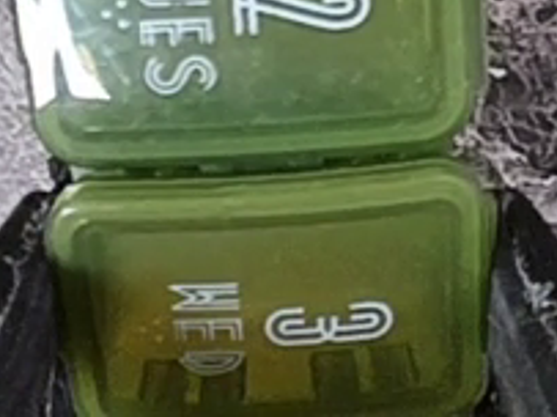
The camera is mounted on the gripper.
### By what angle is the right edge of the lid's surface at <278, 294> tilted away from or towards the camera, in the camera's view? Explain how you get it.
Normal (right, down, forward): x=0.02, y=0.33, z=-0.94
Result: 1° away

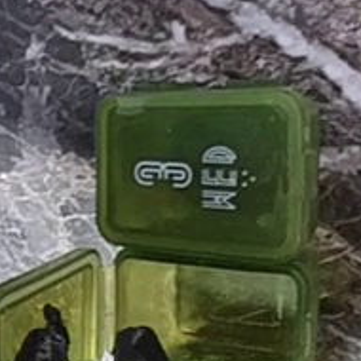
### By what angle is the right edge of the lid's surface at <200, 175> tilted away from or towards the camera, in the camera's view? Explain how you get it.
Normal (right, down, forward): x=-0.47, y=0.13, z=-0.87
Result: 26° towards

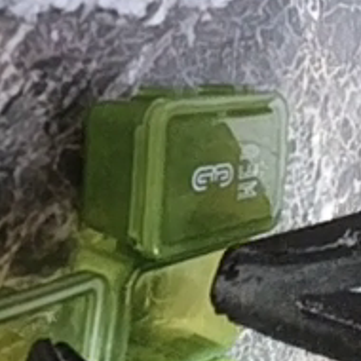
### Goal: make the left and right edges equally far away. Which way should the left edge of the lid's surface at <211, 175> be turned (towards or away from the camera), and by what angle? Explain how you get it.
Normal (right, down, forward): x=0.70, y=0.15, z=-0.69
Result: turn it 48° away from the camera

